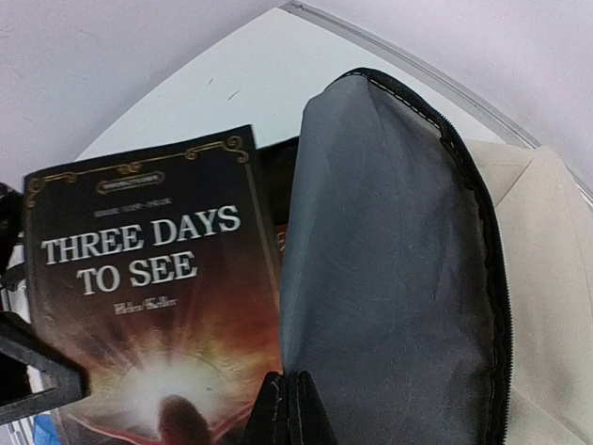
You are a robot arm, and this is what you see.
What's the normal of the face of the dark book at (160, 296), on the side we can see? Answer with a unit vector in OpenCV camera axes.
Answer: (0.15, -0.26, -0.95)
